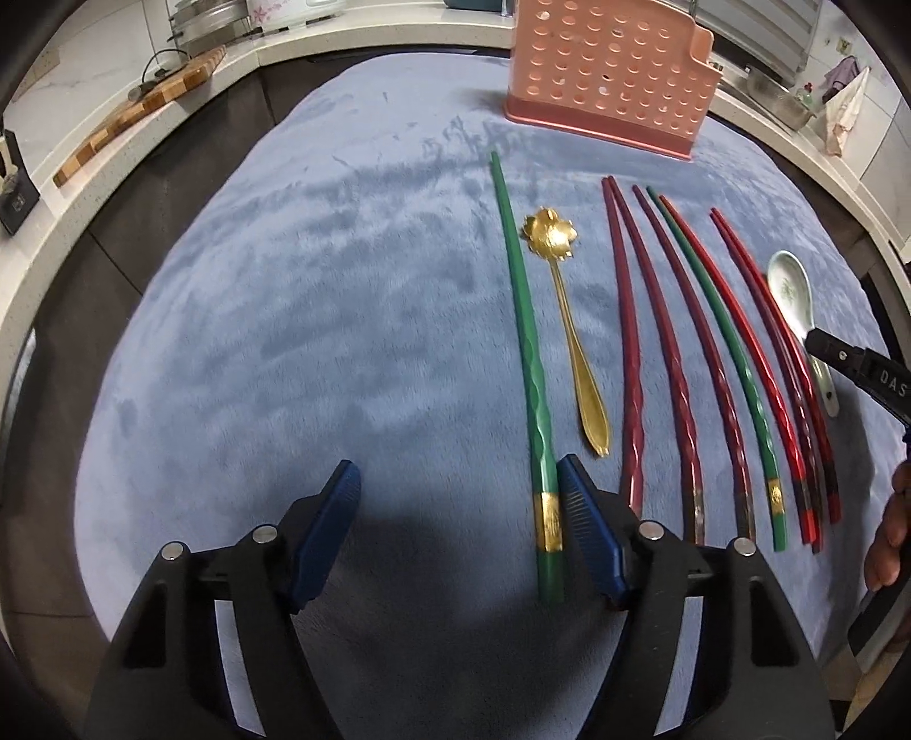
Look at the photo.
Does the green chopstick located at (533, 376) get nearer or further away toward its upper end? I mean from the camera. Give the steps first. Ends: upper (493, 151); lower (551, 603)
Axis, lower to upper (right, down, forward): [-0.03, -0.91, 0.42]
Result: further away
